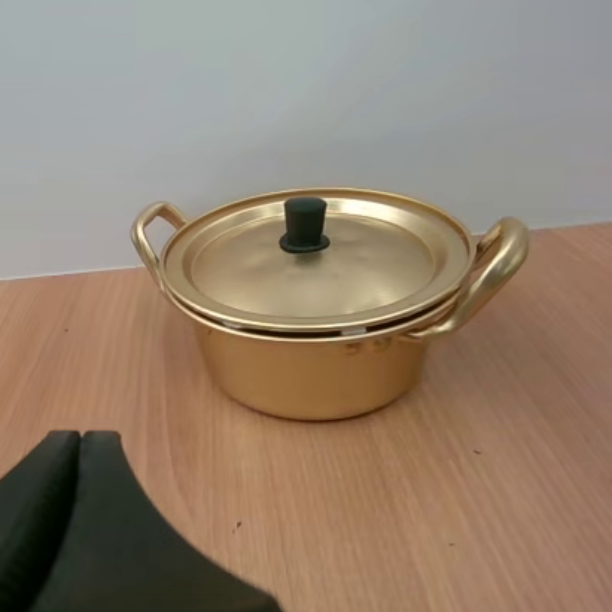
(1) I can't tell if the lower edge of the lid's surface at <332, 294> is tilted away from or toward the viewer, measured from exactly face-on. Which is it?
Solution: toward the viewer
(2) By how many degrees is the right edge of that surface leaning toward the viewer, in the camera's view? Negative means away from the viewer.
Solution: 2
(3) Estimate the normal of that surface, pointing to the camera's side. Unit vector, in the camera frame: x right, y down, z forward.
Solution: [-0.04, -0.85, -0.52]
